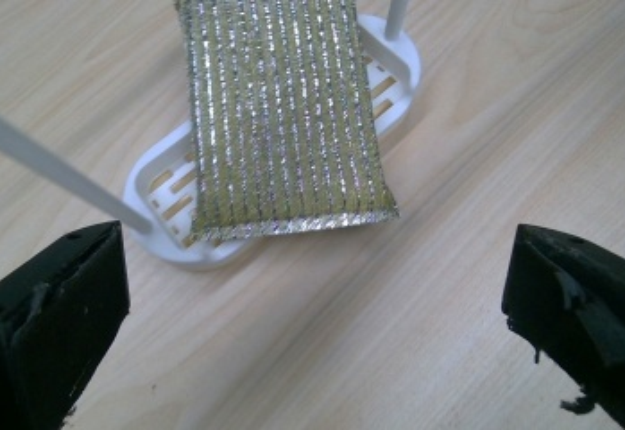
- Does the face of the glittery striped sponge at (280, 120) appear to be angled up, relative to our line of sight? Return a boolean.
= True
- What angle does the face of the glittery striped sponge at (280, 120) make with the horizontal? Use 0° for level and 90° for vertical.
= 8 degrees
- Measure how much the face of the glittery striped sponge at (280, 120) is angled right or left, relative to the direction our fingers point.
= Right by 1 degree
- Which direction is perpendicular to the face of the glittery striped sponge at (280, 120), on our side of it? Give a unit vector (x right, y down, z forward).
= (0.10, -0.18, -0.98)
